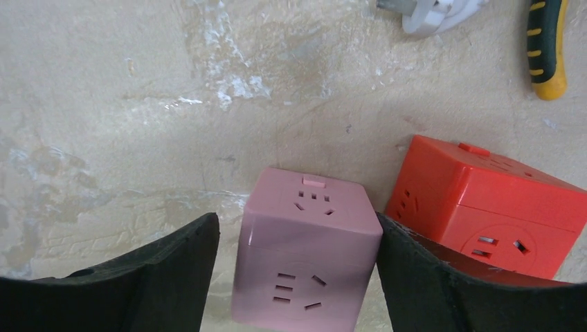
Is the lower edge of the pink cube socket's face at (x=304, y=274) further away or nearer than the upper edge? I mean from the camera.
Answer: further away
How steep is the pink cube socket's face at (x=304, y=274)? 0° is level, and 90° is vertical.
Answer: 3 degrees
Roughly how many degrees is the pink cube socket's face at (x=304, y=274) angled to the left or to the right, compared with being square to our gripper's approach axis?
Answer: 1 degree left
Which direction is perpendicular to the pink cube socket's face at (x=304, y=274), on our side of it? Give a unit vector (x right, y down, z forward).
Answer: (-0.02, 0.25, -0.97)
